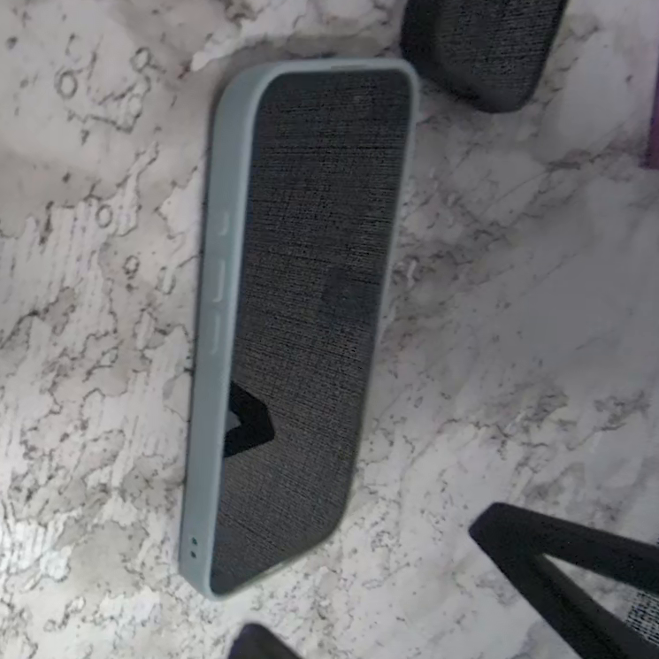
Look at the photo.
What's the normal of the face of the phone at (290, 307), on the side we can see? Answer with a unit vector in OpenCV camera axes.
[0.85, 0.26, -0.46]
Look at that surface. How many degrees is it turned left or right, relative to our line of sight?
Right by 59 degrees.
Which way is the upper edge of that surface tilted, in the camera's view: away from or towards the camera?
Towards.
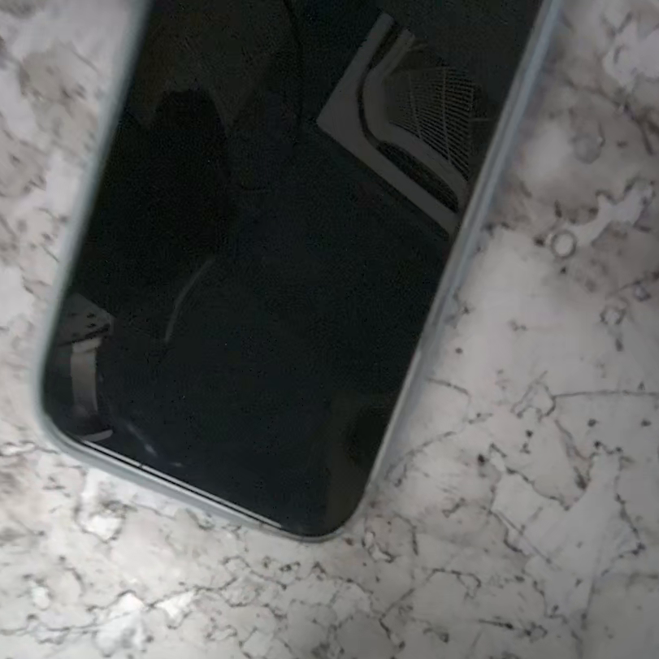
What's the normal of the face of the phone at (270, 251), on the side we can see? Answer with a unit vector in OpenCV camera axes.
[0.02, -0.10, -1.00]
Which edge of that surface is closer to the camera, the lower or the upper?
Lower.
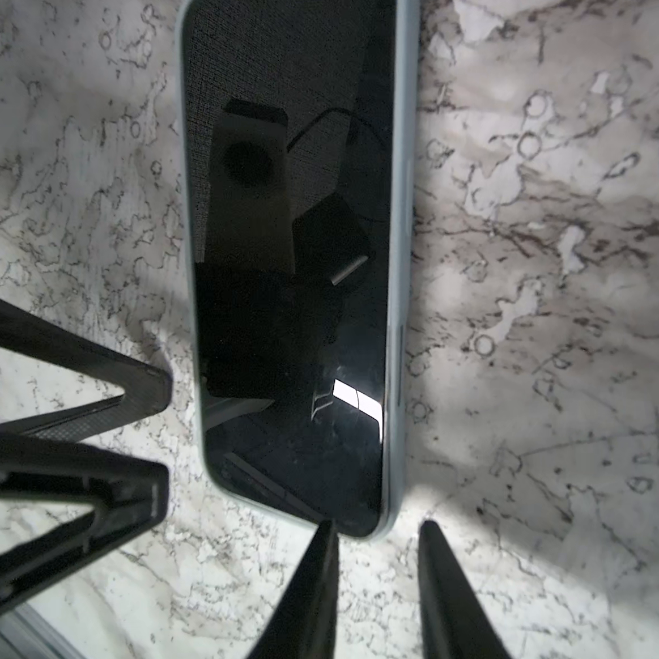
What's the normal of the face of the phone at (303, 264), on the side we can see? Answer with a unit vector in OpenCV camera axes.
[-0.47, 0.19, -0.86]
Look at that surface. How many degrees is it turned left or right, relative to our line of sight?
Left by 32 degrees.
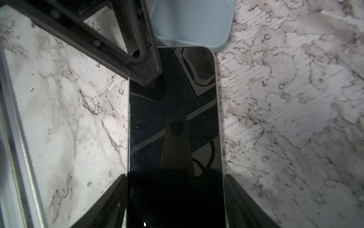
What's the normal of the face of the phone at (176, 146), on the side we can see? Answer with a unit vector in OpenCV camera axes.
[0.00, -0.16, -0.99]
